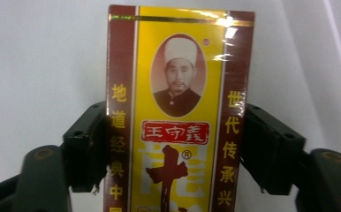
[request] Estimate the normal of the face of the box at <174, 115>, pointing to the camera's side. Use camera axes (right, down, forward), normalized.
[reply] [0.07, 0.11, -0.99]
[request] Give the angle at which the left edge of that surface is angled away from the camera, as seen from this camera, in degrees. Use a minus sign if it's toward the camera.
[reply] -5
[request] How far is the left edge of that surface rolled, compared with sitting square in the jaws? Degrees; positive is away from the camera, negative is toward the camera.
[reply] 2
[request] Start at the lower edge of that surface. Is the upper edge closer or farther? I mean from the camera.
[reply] closer
